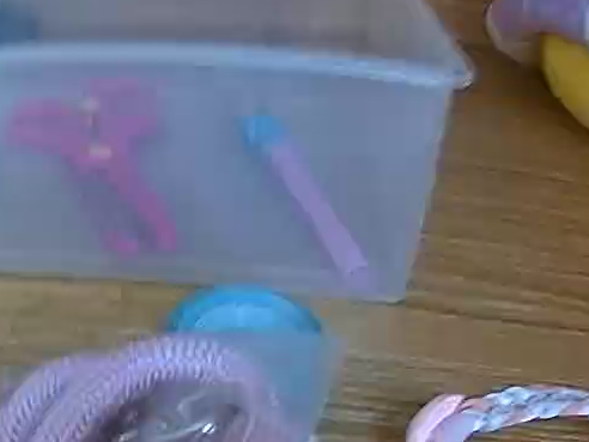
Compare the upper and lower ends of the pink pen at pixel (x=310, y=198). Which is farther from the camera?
lower

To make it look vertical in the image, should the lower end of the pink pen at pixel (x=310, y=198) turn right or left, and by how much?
turn it 34° left

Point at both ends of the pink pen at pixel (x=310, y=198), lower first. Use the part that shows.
(x=365, y=284) and (x=251, y=114)

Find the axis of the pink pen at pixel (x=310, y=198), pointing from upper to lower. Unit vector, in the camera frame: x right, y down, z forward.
x=0.49, y=0.71, z=0.51

